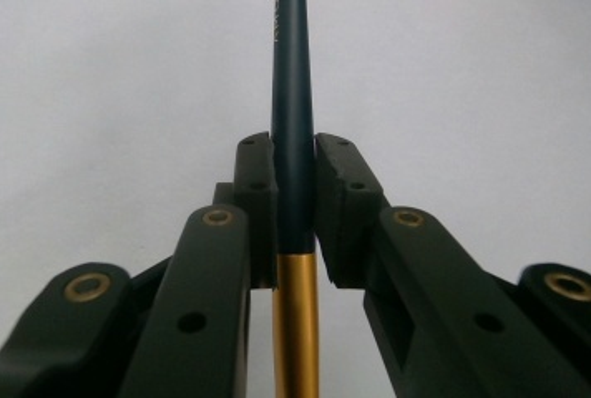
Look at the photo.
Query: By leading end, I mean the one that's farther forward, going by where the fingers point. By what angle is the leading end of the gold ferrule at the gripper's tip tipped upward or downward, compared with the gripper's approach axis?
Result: up by 72°
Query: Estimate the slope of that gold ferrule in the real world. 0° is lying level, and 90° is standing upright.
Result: 12°
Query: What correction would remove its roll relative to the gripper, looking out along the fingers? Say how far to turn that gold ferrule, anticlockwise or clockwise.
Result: turn it clockwise by 1°
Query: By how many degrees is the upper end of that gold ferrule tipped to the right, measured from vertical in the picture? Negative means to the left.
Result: -1
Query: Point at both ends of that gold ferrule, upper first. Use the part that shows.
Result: column 295, row 254 and column 298, row 397
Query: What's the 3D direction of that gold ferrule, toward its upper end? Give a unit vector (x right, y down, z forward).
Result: (-0.02, -1.00, 0.01)
